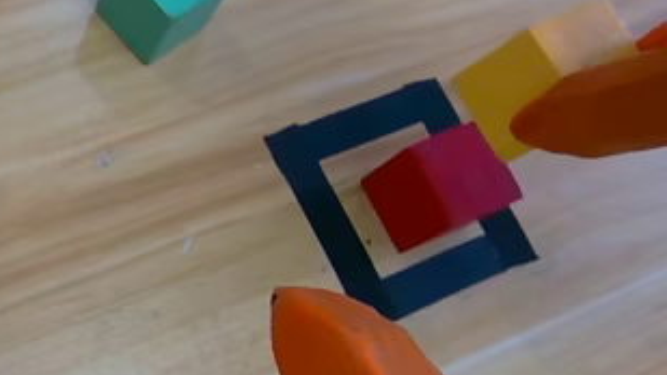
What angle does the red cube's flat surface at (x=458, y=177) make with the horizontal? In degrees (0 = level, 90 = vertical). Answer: 6°
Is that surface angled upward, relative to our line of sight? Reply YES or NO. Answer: YES
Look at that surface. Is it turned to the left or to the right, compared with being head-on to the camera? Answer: To the right
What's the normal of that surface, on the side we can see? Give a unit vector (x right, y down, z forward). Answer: x=0.45, y=-0.27, z=-0.85
